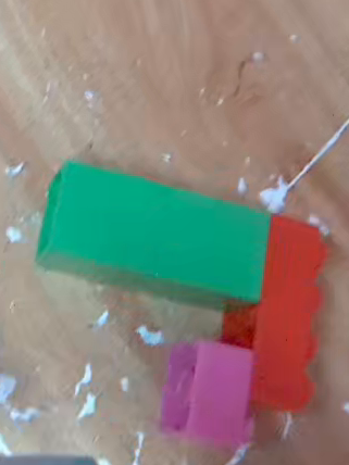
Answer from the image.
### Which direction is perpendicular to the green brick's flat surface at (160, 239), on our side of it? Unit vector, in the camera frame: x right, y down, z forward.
[0.35, -0.23, -0.91]

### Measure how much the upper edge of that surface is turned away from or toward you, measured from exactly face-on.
14° away from me

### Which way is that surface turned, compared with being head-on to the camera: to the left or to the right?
to the right

